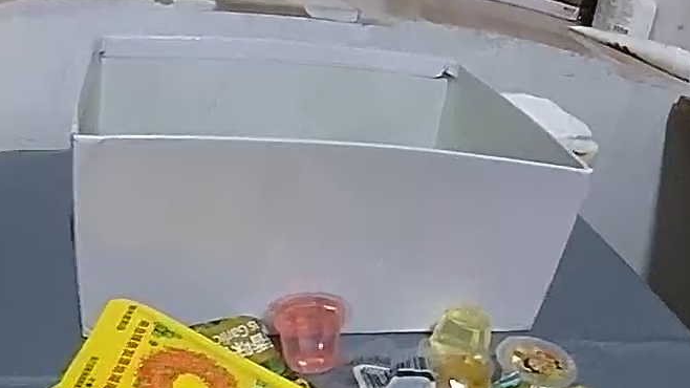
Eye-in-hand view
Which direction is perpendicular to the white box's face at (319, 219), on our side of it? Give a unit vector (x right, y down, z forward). x=0.26, y=0.48, z=-0.84
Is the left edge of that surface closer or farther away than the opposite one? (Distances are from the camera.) Closer
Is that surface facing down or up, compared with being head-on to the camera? Down
